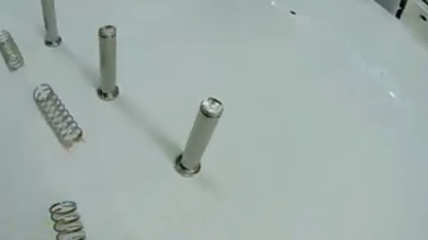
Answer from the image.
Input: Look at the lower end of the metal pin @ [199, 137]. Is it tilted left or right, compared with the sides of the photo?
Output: Left
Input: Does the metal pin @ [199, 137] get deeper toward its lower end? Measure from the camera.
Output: Yes
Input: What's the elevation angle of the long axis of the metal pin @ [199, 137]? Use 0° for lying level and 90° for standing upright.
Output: 89°
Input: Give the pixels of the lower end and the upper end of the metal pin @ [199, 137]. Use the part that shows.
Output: [183, 175] and [215, 98]
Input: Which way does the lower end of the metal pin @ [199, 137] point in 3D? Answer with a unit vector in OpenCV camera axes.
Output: [-0.30, 0.67, 0.68]
